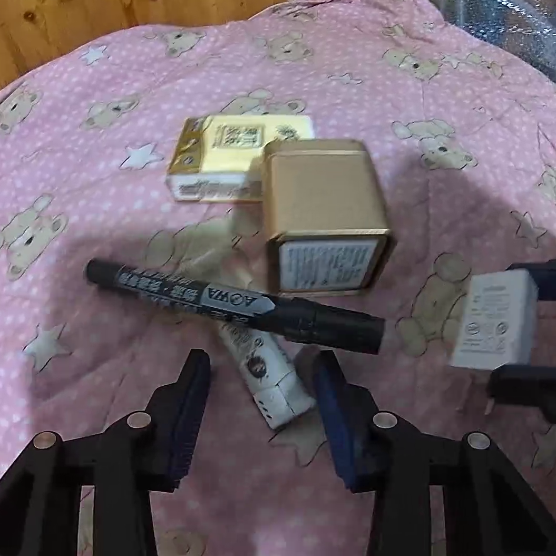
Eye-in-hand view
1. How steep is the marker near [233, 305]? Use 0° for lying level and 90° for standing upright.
7 deg
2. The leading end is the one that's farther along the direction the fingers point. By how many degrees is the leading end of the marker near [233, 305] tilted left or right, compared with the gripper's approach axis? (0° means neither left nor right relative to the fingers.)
71 deg left
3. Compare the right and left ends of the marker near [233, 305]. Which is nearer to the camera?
right
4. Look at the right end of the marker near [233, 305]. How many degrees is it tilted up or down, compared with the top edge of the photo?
14 deg down
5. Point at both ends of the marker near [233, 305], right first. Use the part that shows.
[382, 338] and [86, 266]
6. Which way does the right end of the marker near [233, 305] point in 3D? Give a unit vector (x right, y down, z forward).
[0.95, 0.20, -0.23]
